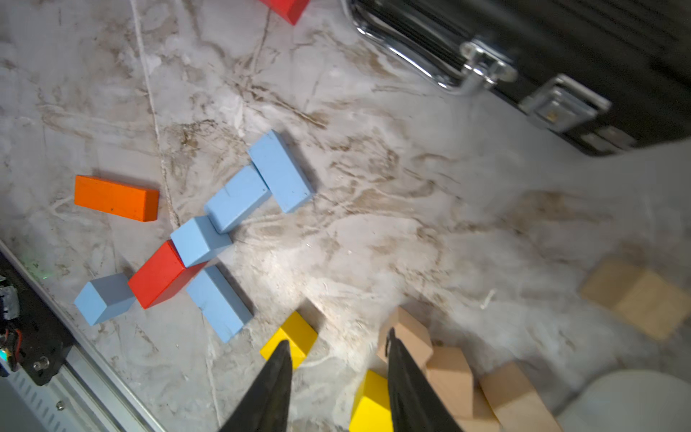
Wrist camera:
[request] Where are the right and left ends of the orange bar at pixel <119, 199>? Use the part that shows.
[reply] <159, 210> and <71, 187>
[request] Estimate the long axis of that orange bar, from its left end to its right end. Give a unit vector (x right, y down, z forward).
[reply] x=0.97, y=0.21, z=-0.15
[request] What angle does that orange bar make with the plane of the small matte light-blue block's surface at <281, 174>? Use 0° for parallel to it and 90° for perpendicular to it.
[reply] 2°
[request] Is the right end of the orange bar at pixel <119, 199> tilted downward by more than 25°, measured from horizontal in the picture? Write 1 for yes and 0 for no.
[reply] 0
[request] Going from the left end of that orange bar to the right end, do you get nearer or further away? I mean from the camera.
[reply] nearer
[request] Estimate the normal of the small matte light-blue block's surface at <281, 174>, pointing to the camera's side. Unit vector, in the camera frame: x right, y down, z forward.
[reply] x=-0.19, y=0.05, z=-0.98
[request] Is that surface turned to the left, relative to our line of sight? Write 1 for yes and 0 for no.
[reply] 1
